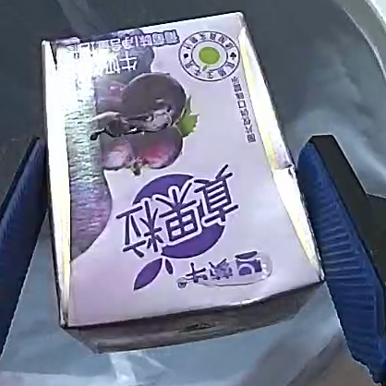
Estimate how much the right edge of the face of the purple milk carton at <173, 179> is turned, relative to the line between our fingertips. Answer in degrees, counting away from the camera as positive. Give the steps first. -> Normal (right, down, forward): x=0.02, y=-0.40, z=-0.92
Line between the fingertips: x=1.00, y=-0.01, z=0.05
Result: -2
